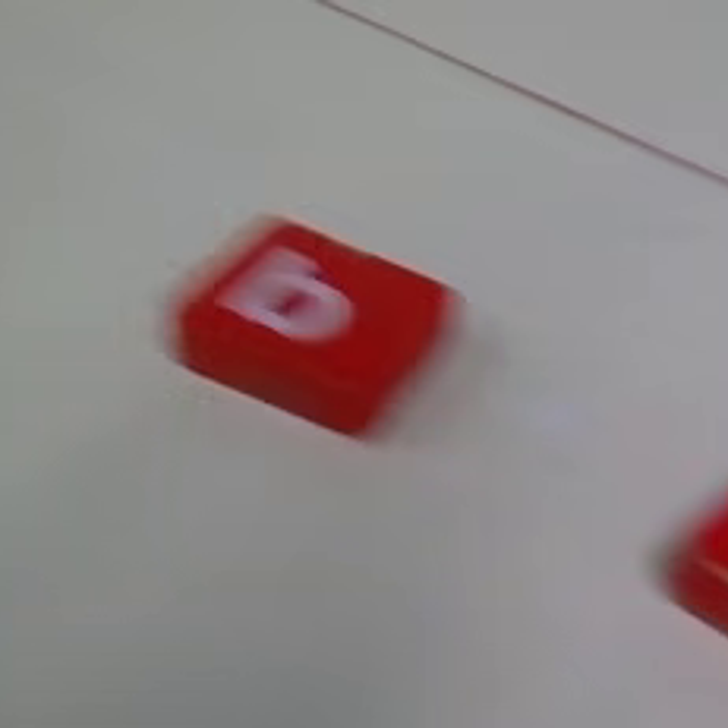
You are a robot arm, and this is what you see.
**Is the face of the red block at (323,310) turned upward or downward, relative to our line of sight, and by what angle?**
Upward by 50°

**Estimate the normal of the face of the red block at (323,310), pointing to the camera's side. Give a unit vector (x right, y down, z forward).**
[0.07, -0.74, -0.67]

